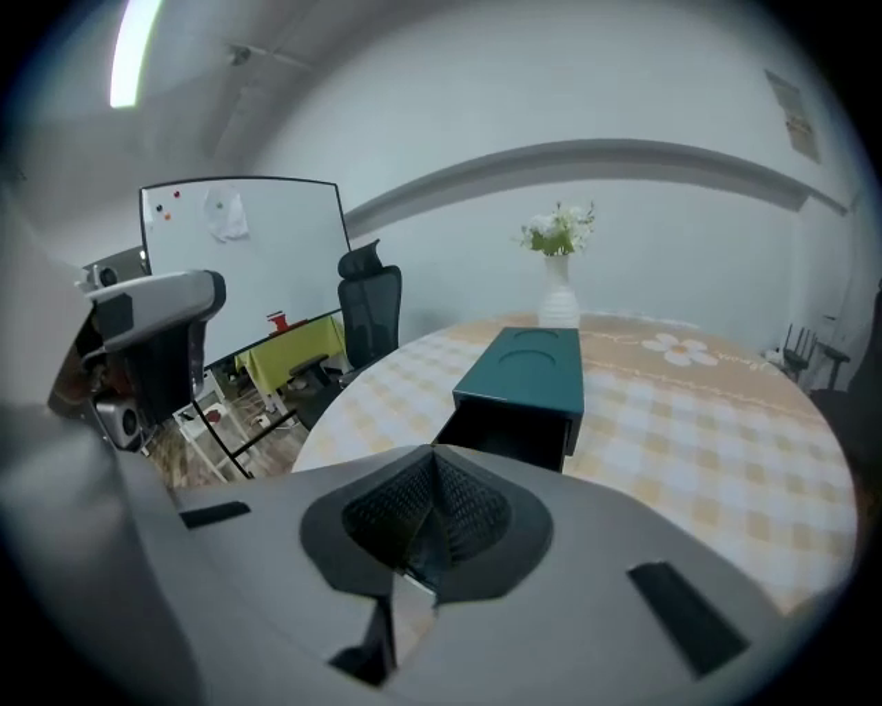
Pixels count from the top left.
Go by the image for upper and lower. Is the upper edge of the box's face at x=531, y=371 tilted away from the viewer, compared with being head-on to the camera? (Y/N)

Y

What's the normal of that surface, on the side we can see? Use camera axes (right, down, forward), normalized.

(-0.18, -0.90, -0.40)

